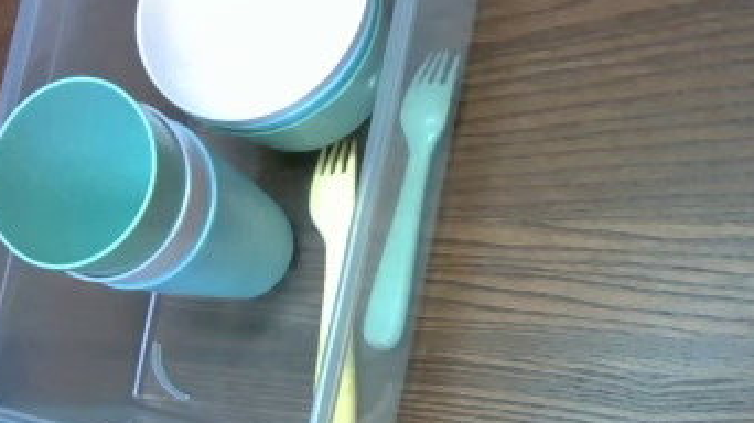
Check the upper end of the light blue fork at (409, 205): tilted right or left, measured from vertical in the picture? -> right
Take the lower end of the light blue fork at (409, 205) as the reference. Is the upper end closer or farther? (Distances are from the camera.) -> farther
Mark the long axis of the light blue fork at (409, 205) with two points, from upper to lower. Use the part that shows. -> (439, 48) and (382, 350)
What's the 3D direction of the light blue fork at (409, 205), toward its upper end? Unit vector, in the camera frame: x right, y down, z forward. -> (0.20, -0.96, 0.20)
